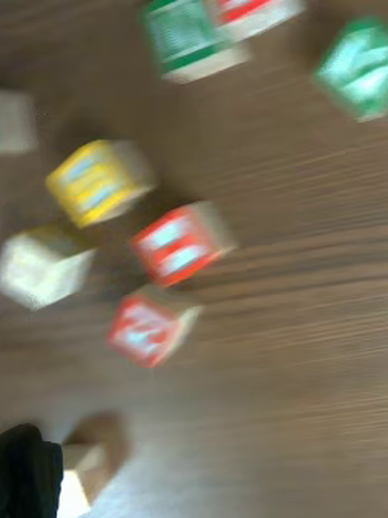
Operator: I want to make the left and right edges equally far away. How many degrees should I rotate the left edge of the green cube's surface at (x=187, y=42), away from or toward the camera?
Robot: turn it toward the camera by 22 degrees
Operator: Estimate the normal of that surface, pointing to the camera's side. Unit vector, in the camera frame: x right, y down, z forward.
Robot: [-0.37, 0.22, -0.90]
